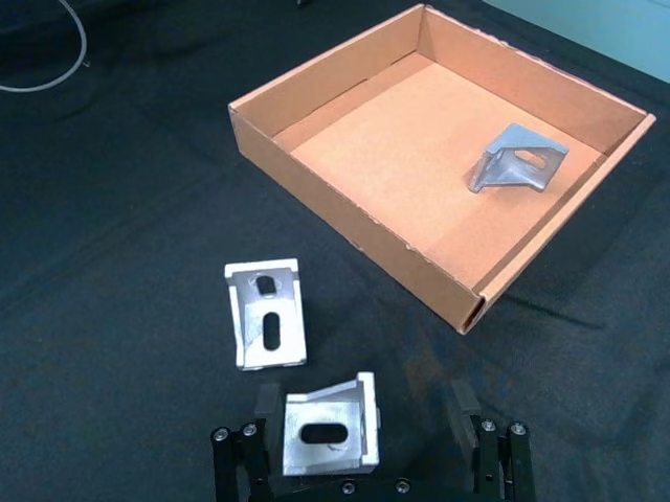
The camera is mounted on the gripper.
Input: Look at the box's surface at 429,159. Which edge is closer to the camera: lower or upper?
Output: Lower
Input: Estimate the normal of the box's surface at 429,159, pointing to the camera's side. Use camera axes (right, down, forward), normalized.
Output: (0.03, -0.55, -0.83)
